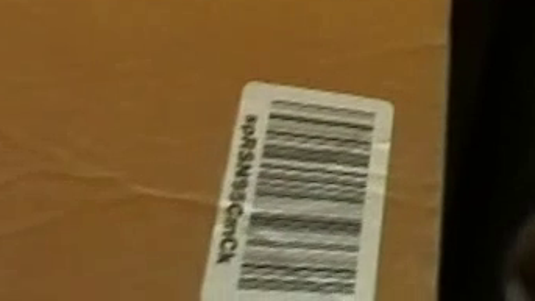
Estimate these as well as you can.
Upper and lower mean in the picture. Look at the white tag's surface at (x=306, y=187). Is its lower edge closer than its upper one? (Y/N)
Y

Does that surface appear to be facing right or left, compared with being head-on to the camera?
Right

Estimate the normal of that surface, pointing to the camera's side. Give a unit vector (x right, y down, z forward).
x=0.32, y=-0.44, z=-0.84

